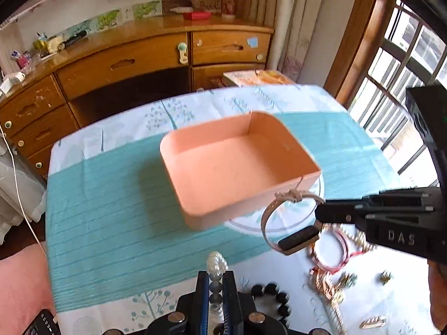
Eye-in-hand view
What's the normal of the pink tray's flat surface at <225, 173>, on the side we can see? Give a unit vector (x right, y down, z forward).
[0.08, -0.62, -0.78]

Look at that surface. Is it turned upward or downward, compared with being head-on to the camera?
Up.

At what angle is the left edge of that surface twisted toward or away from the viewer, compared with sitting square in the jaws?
1° toward.

